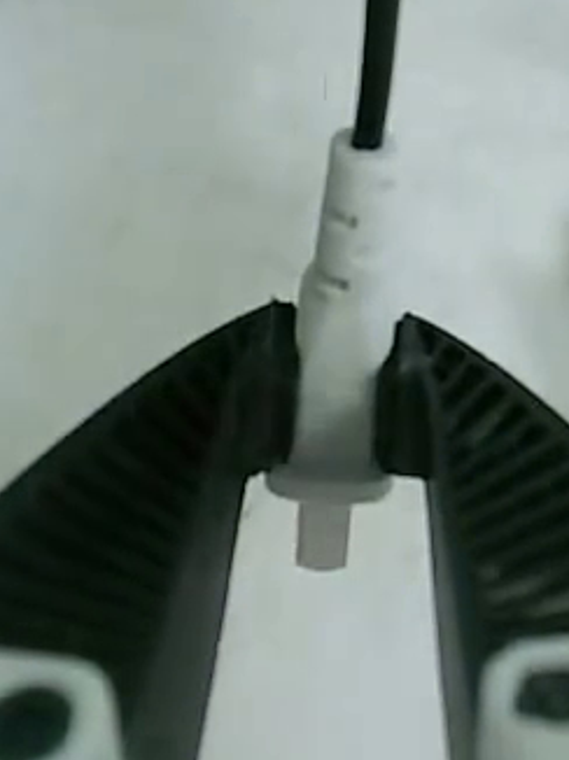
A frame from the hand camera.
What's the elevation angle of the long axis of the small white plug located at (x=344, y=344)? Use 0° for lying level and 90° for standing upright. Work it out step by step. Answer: Ends: lower (x=320, y=570); upper (x=366, y=133)
Axis, upper to lower (right, down, forward): [-0.08, 0.90, 0.43]
Up: [-0.04, -0.30, -0.95]
Result: 43 degrees
